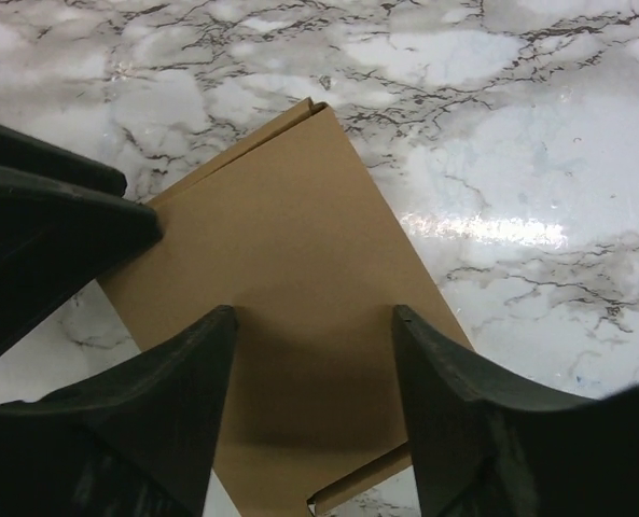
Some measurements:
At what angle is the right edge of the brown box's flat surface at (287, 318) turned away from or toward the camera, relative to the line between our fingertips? 0 deg
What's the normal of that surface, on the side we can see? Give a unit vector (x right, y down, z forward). (-0.03, -0.03, -1.00)
